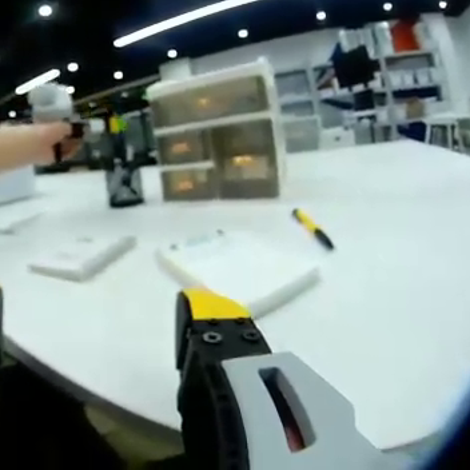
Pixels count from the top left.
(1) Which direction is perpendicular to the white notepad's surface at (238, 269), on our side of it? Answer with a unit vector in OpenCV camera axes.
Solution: (-0.04, -0.94, -0.35)
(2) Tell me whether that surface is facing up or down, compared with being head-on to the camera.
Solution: up
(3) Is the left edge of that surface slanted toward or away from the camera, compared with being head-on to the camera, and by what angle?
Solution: 1 deg away
